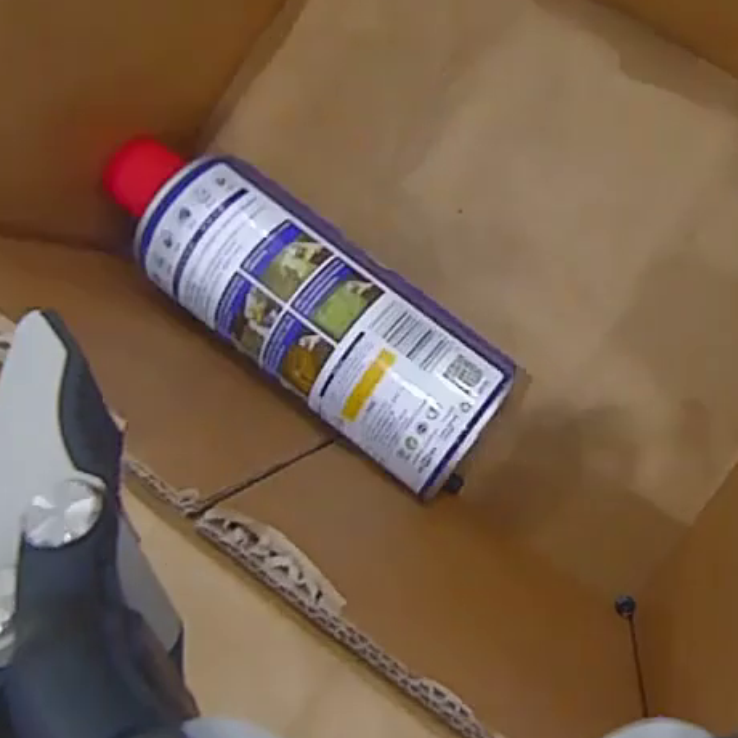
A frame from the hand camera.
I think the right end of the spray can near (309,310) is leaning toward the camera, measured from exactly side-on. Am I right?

Yes.

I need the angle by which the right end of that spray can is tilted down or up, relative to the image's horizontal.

Down by 39 degrees.

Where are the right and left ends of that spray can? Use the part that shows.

(485,452) and (120,157)

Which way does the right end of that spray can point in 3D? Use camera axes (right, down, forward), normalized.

(0.76, 0.62, -0.19)

